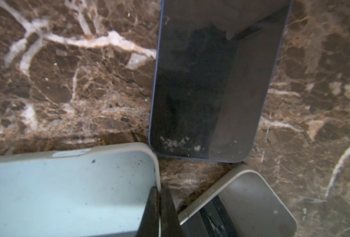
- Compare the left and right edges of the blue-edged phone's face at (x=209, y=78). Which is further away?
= Right.
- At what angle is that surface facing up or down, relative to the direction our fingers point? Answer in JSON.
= {"direction": "up", "degrees": 16}
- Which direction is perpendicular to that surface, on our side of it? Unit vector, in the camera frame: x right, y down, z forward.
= x=0.16, y=0.20, z=-0.97
